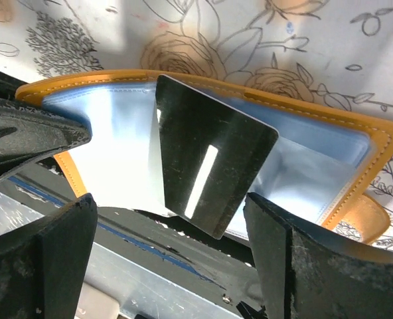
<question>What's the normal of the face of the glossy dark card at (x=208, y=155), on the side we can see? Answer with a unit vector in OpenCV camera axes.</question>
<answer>[-0.42, 0.55, -0.72]</answer>
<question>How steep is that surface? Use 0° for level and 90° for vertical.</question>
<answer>9°</answer>
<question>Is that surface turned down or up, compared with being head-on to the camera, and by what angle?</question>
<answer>Down by 36°</answer>
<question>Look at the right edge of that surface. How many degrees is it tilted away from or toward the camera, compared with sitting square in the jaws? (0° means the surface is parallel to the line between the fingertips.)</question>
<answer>Toward by 29°</answer>
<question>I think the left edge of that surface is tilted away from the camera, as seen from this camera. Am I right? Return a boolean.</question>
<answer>True</answer>
